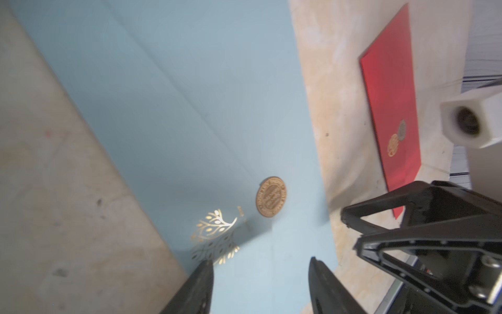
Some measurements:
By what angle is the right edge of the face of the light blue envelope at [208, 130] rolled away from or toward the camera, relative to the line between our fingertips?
away by 34 degrees

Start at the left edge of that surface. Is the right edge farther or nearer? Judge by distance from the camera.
farther

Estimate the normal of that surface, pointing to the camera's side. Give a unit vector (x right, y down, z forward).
(0.53, 0.12, -0.84)

